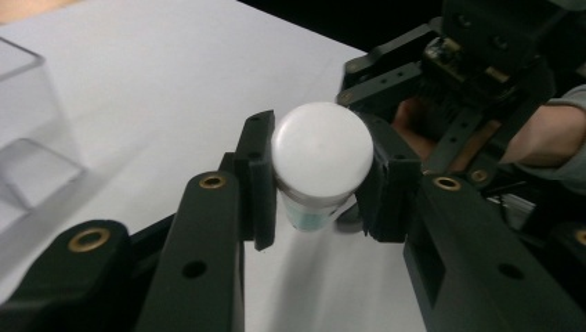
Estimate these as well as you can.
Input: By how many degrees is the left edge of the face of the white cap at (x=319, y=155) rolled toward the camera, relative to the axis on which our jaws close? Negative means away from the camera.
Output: -1
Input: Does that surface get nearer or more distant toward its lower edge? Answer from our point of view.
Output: nearer
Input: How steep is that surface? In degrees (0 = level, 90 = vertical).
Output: 29°
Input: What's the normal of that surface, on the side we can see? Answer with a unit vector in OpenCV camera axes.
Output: [-0.02, -0.29, -0.96]
